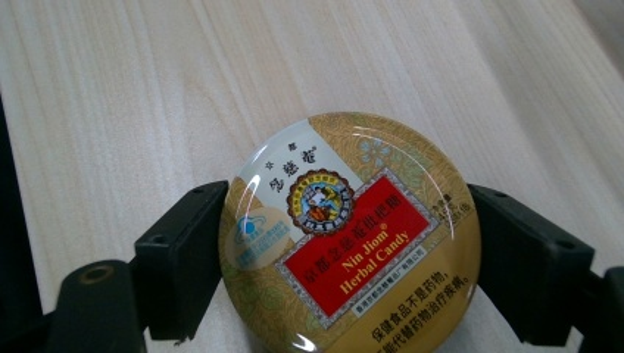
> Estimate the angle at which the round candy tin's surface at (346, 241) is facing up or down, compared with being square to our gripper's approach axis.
up by 30 degrees
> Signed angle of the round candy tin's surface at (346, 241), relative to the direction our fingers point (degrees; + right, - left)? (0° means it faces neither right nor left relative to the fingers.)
-2
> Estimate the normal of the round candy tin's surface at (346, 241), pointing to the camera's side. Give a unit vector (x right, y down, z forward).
x=-0.02, y=-0.21, z=-0.98
